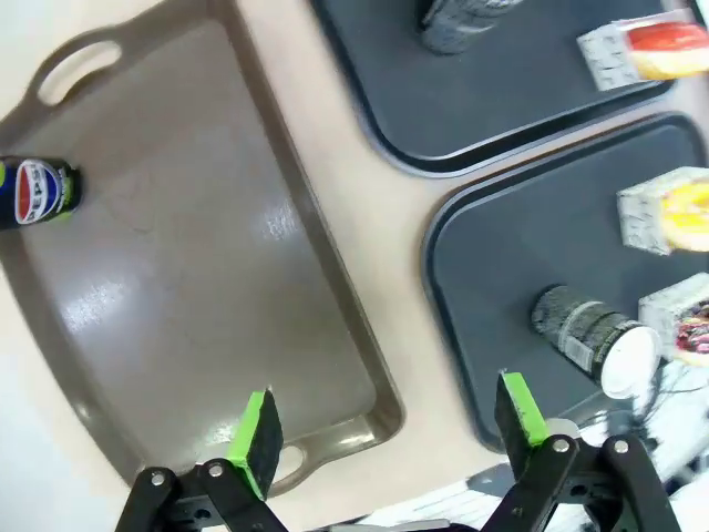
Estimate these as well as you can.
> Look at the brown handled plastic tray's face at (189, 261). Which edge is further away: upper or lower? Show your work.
Normal (right, down, forward): x=0.06, y=0.22, z=-0.97
Result: lower
